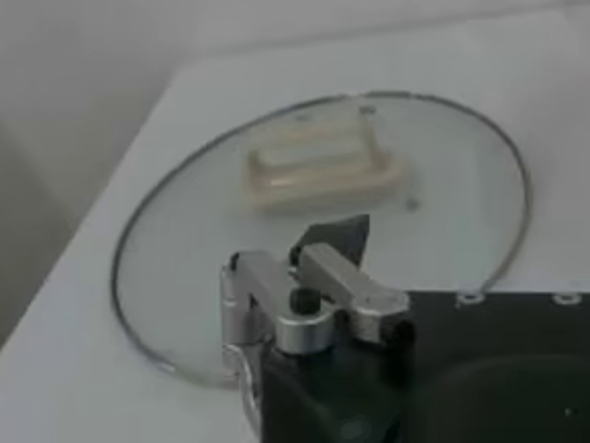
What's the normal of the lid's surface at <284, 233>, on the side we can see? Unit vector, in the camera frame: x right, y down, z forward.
x=-0.27, y=-0.74, z=-0.62

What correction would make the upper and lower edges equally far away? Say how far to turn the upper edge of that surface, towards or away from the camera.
Turn it towards the camera by 49°

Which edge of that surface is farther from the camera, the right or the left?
Left

